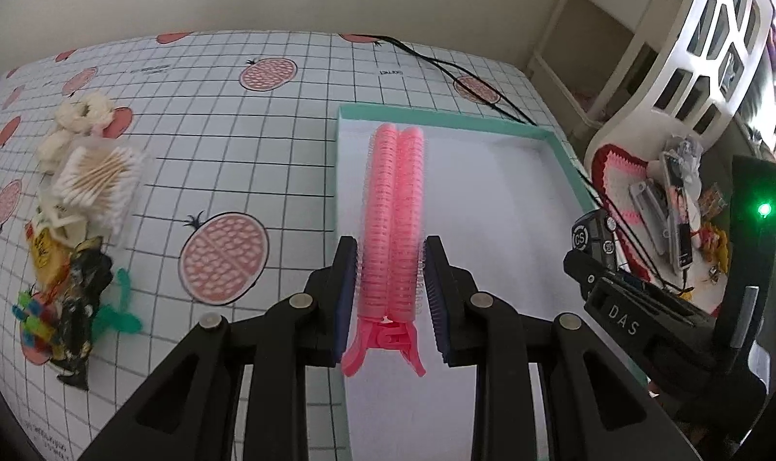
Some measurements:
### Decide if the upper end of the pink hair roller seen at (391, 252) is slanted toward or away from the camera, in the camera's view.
Away from the camera.

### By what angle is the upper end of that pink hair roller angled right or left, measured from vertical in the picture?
3° right.

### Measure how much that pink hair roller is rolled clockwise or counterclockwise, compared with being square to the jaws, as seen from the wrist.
4° clockwise.

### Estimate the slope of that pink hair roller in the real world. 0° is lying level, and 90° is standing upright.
16°.

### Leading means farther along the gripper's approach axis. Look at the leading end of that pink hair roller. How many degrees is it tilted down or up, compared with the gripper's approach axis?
50° up.

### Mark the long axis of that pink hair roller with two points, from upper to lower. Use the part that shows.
(396, 124) and (384, 379)

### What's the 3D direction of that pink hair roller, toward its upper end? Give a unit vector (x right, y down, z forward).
(0.05, -0.97, 0.22)

